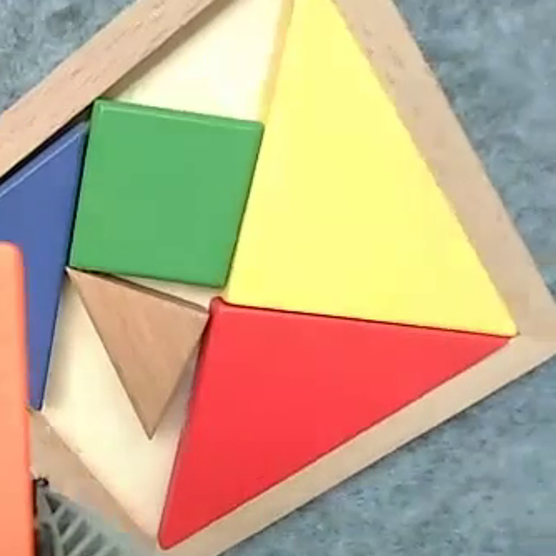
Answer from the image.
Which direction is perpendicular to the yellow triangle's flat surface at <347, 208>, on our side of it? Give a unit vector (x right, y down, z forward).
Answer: (0.31, 0.24, -0.92)
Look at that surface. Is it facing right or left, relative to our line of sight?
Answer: Right
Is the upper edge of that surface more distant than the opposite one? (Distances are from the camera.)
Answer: No
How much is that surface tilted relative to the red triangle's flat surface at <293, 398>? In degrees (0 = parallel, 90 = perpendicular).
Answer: 3°
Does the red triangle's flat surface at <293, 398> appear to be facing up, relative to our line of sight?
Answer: No
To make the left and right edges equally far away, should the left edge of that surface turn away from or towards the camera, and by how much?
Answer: Turn it 19° away from the camera
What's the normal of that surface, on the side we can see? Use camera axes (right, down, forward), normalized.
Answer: (0.29, 0.29, -0.91)
